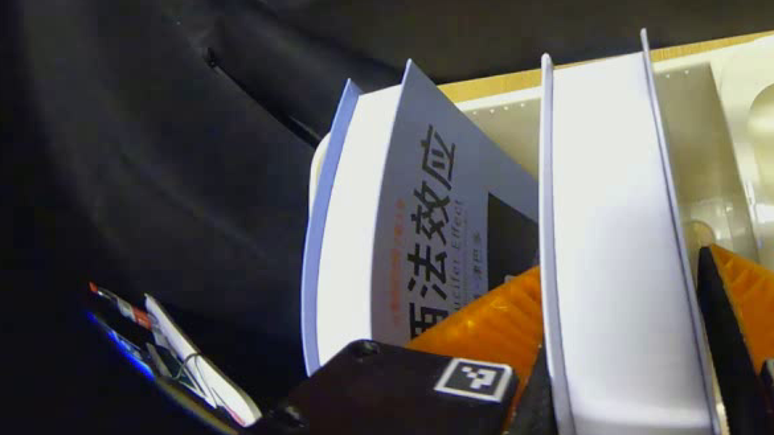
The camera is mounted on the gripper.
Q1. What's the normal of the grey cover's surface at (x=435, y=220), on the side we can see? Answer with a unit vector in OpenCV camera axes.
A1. [0.72, -0.05, -0.69]

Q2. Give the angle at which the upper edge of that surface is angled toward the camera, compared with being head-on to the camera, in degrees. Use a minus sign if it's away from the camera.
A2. -7

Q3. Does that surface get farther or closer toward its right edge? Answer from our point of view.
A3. Farther.

